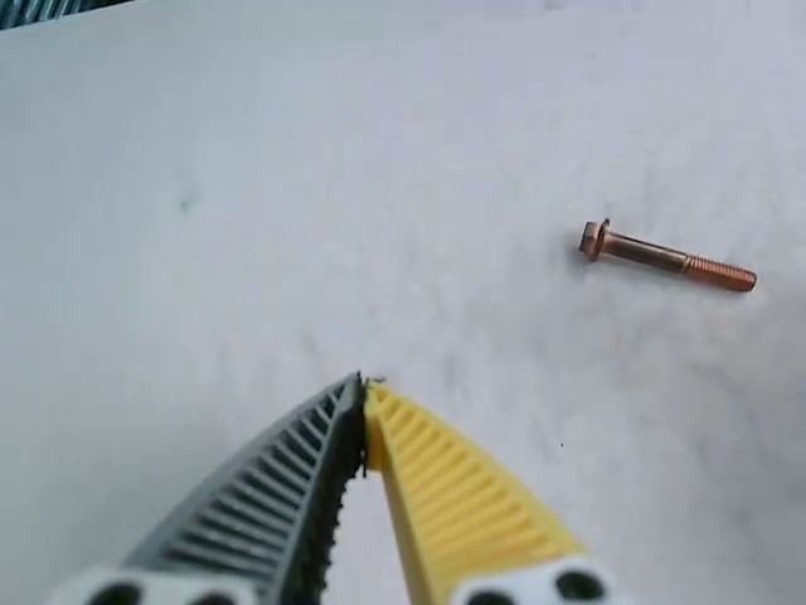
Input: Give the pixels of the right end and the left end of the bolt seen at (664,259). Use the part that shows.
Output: (755,286) and (583,234)
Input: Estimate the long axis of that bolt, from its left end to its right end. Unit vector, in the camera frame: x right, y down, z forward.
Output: x=0.93, y=0.32, z=-0.18
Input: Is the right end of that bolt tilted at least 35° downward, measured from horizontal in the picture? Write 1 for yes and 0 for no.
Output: 0
